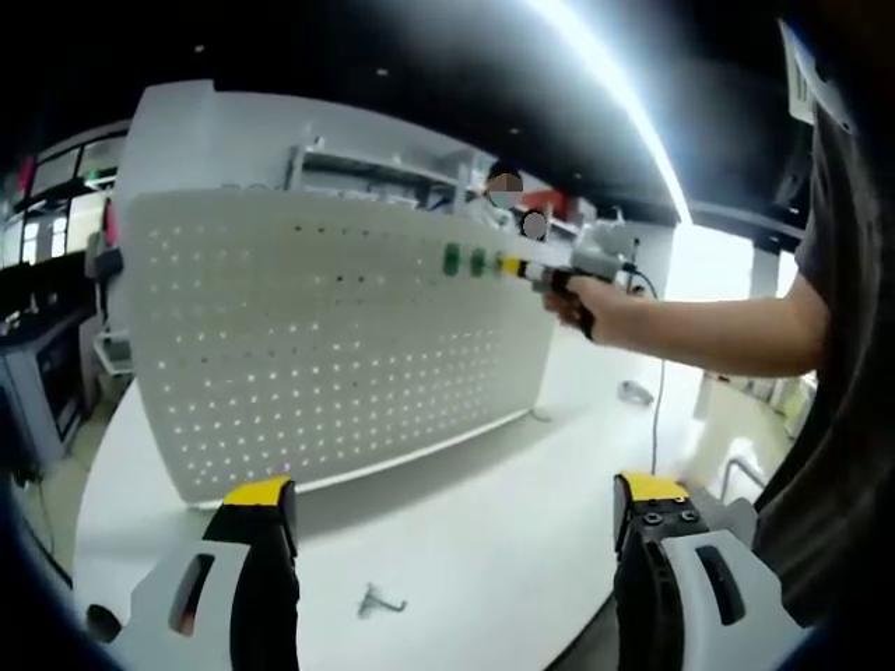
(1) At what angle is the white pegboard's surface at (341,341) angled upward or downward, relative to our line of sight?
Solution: down by 18 degrees
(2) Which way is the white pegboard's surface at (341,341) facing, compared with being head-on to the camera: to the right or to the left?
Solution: right
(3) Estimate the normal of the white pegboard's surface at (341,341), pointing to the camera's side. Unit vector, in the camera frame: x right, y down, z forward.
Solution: x=0.63, y=0.28, z=-0.72
